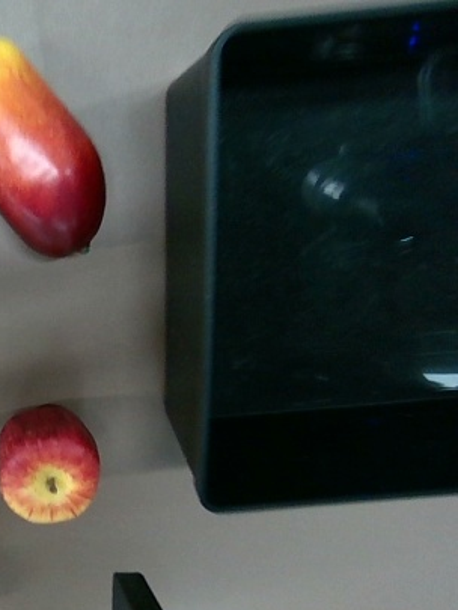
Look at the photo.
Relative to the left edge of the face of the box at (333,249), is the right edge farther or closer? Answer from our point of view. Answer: farther
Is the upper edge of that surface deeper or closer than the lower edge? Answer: closer
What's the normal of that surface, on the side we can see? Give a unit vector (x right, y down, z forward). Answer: [0.36, 0.24, -0.90]
